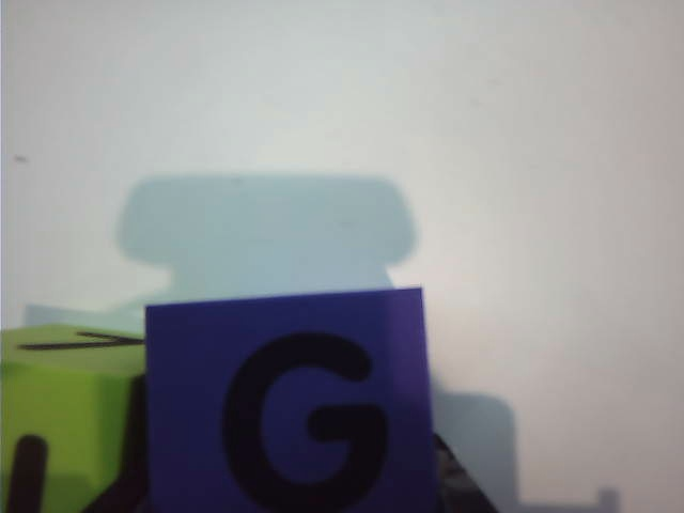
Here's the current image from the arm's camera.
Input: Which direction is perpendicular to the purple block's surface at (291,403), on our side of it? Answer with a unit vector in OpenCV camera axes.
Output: [0.01, -0.05, -1.00]
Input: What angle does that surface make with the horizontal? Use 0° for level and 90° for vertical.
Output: 4 deg.
